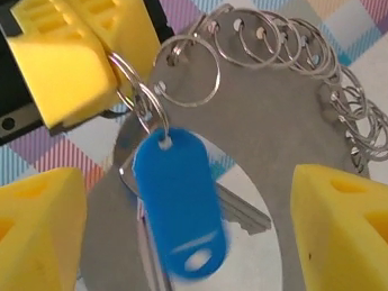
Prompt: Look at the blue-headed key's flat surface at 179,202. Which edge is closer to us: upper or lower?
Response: The upper edge.

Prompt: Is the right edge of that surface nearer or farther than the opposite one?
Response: Farther.

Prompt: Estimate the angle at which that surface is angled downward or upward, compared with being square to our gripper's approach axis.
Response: 19° upward.

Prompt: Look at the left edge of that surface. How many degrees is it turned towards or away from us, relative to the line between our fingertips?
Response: 15° towards us.

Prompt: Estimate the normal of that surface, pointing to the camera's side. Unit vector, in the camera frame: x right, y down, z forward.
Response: [0.27, 0.38, -0.89]

